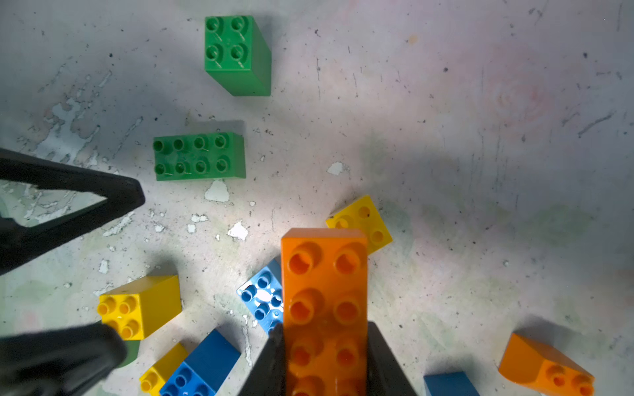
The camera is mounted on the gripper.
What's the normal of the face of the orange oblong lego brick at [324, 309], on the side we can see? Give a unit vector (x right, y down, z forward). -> x=-0.04, y=0.01, z=-1.00
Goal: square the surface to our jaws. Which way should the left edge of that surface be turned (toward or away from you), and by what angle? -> Turn it toward me by 1 degree
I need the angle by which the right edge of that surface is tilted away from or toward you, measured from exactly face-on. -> 0 degrees
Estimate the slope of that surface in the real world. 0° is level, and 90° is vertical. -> 4 degrees
